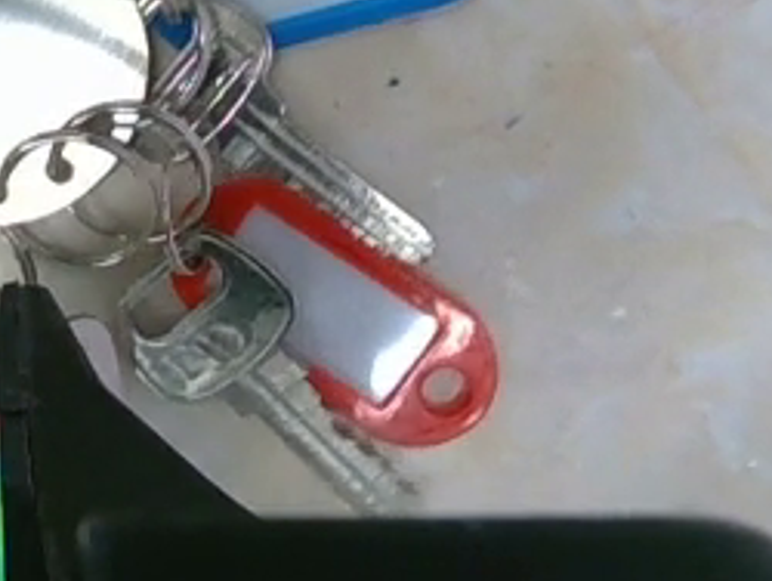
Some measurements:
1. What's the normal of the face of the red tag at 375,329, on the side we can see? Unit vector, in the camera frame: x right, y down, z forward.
(0.13, 0.19, -0.97)
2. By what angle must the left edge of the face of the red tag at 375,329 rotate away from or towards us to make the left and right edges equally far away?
turn it away from us by 7°
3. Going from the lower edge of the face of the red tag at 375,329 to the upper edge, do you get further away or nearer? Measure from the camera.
nearer
